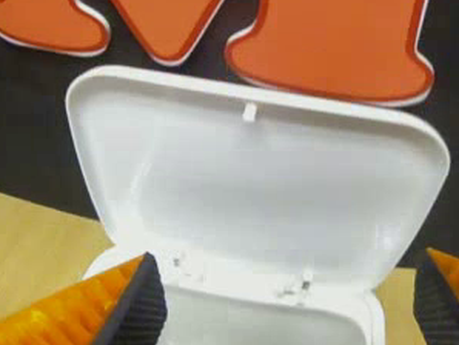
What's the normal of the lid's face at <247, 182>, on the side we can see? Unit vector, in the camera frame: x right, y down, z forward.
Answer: (-0.24, 0.77, -0.59)
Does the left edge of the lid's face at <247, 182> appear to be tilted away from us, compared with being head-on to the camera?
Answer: Yep
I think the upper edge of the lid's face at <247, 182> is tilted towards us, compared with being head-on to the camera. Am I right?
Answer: Yep
